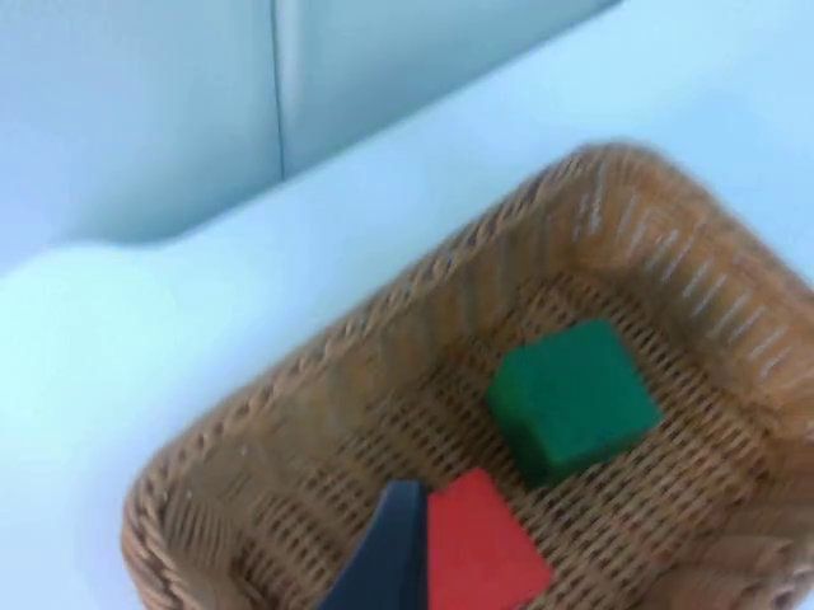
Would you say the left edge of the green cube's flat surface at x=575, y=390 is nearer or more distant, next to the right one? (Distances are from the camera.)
Nearer.
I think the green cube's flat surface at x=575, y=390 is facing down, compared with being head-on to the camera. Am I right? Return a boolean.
False
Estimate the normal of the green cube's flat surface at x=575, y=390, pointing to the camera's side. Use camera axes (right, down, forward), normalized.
x=0.08, y=-0.45, z=-0.89
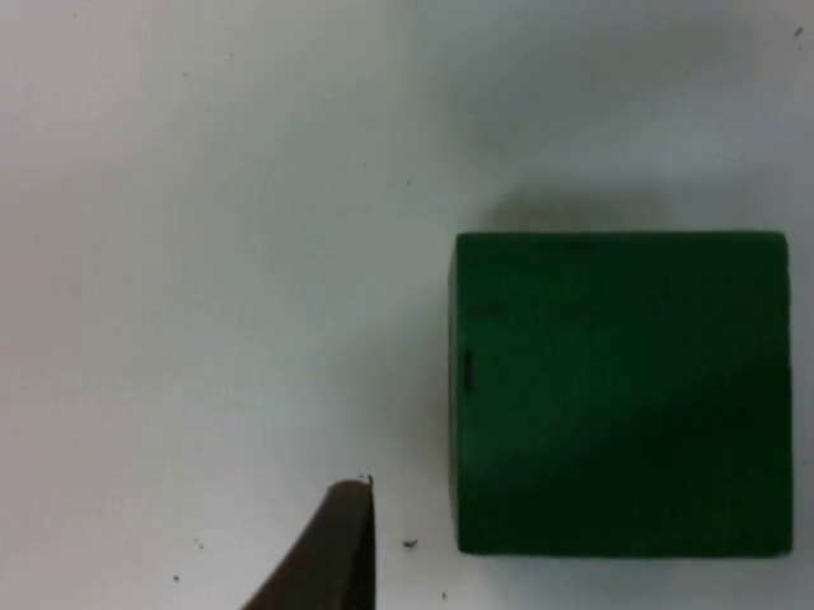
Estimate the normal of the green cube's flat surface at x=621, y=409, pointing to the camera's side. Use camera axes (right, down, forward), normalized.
x=-0.05, y=-0.07, z=-1.00
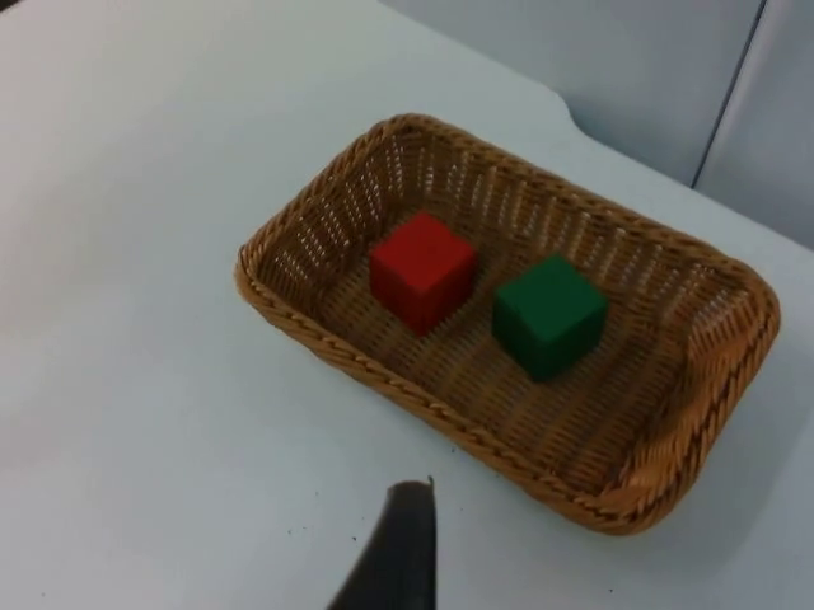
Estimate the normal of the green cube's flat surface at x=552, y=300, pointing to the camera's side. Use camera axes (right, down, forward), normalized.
x=-0.04, y=-0.57, z=-0.82
